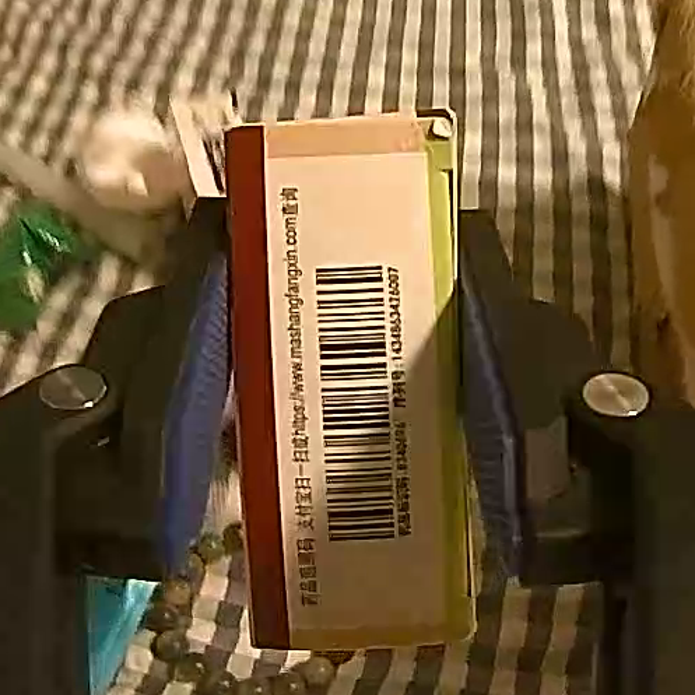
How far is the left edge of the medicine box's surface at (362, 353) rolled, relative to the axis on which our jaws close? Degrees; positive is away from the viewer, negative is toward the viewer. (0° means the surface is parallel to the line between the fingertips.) 3
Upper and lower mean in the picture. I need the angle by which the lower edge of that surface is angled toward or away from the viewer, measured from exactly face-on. 5 degrees away from the viewer
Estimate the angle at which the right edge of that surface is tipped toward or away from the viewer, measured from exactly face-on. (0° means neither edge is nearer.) 1 degree toward the viewer
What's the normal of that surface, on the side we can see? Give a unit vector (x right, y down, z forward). (-0.04, 0.08, -1.00)
